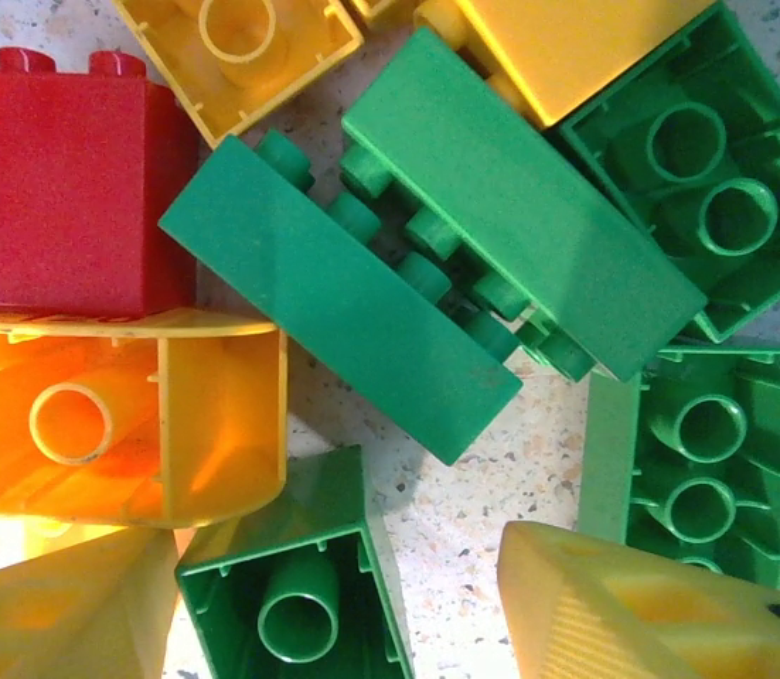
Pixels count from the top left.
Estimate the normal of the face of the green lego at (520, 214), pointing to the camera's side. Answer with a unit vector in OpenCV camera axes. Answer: x=0.06, y=0.16, z=-0.99
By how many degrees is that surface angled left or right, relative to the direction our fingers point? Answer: Left by 2 degrees
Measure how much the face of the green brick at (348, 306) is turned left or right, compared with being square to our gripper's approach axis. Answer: 0 degrees
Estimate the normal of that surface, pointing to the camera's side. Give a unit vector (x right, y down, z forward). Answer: x=0.09, y=0.11, z=-0.99
